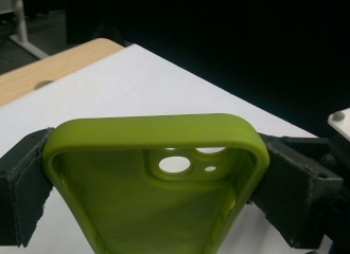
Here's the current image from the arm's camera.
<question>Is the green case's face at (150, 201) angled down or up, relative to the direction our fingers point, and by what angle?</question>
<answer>down by 21°</answer>
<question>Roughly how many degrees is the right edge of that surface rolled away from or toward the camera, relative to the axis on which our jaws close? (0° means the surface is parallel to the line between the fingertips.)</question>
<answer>toward by 1°</answer>
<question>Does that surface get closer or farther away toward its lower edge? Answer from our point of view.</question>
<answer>farther away</answer>
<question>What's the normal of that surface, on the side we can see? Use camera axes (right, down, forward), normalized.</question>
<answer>x=0.14, y=0.62, z=-0.77</answer>
